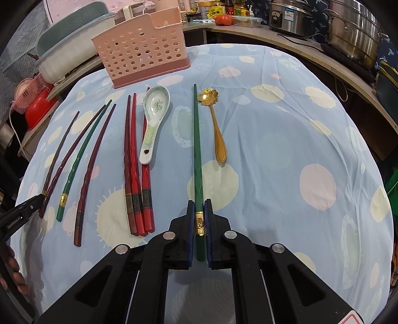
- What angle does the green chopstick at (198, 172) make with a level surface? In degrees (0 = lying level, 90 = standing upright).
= 2 deg
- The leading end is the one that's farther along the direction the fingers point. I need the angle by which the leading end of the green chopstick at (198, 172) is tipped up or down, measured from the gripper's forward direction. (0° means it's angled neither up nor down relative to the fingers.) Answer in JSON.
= {"direction": "up", "degrees": 42}
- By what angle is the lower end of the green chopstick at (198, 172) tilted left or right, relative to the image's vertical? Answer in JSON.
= {"direction": "right", "degrees": 2}
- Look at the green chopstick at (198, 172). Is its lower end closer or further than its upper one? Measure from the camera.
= closer
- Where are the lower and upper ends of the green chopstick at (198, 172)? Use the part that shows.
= (201, 261) and (195, 84)
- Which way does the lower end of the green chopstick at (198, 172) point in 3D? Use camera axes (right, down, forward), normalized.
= [0.03, 0.82, -0.58]
